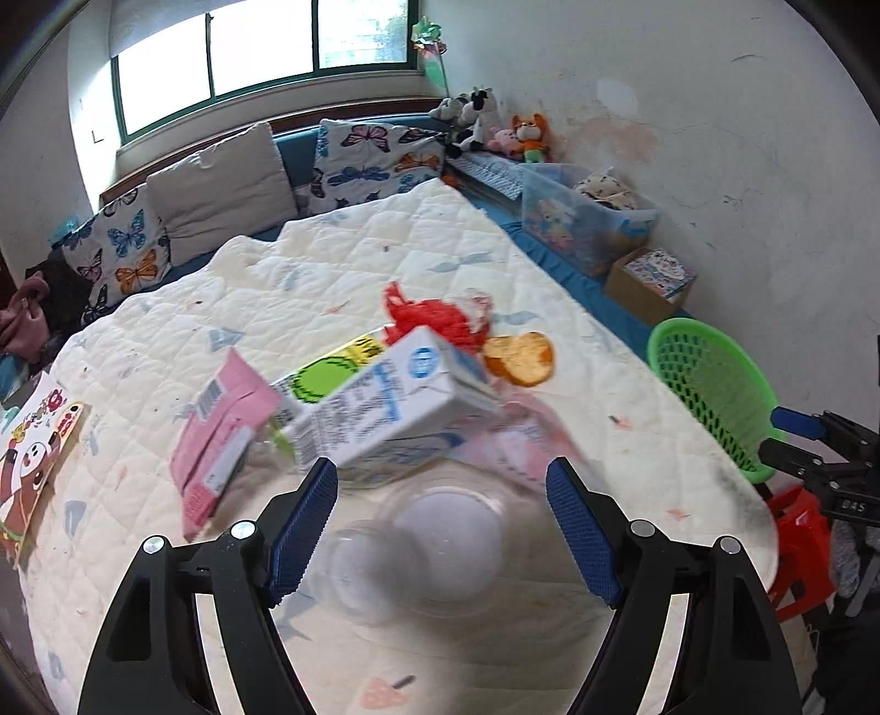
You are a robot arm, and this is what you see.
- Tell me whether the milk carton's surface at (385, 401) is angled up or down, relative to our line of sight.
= up
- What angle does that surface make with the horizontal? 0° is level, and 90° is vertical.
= 39 degrees
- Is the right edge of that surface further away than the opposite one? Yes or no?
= no
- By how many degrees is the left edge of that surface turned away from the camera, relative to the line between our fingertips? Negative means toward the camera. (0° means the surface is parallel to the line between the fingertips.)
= 31
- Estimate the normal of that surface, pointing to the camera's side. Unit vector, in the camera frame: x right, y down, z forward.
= [-0.49, -0.27, -0.83]
